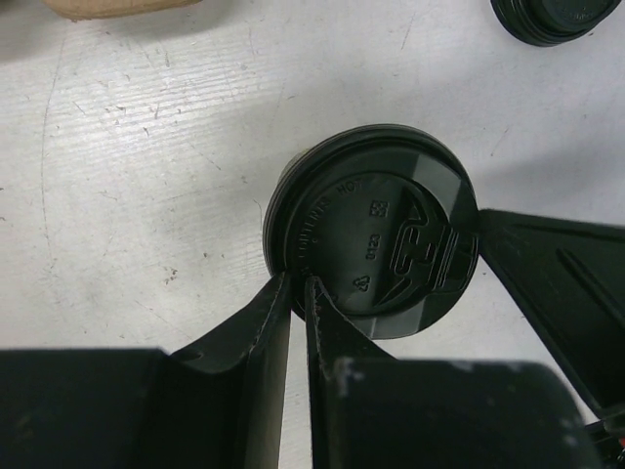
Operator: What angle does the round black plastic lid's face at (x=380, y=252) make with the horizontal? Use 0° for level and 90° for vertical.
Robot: 5°
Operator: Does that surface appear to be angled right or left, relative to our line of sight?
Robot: right
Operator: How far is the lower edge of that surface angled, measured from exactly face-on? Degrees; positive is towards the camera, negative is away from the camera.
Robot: -18
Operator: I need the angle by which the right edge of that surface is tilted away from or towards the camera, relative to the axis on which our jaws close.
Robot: 7° away
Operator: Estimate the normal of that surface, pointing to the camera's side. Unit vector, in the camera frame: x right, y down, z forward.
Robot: x=0.10, y=0.26, z=-0.96
